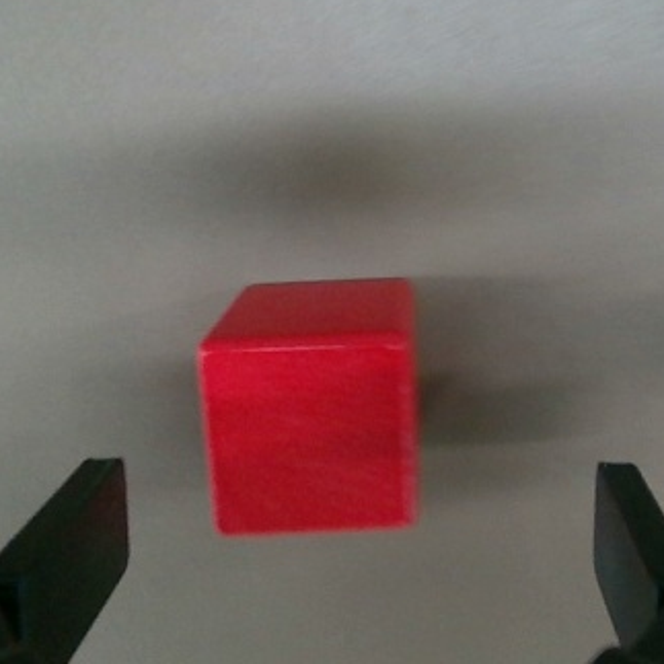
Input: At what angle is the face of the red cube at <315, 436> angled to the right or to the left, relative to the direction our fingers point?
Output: Left by 1°.
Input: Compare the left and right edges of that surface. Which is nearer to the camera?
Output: Right.
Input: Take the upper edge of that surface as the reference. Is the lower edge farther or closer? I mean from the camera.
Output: Farther.
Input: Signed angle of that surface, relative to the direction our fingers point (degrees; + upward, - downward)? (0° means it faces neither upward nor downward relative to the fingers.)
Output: -8
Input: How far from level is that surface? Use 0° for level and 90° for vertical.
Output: 3°.
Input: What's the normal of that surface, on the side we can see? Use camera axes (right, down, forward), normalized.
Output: [-0.11, 0.41, -0.91]
